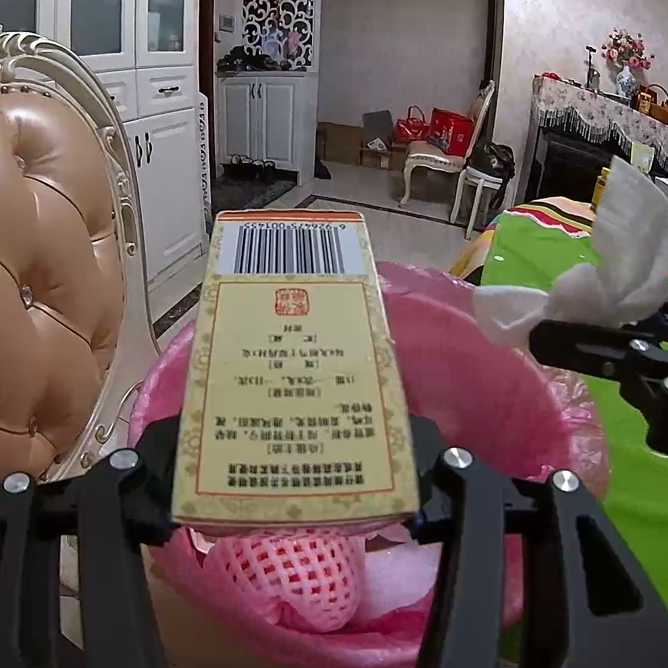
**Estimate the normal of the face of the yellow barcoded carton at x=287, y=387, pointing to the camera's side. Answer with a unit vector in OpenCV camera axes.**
[0.11, -0.57, -0.81]

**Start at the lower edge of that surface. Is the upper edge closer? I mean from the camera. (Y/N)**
N

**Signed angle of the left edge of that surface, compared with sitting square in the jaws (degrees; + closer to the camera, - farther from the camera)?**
0

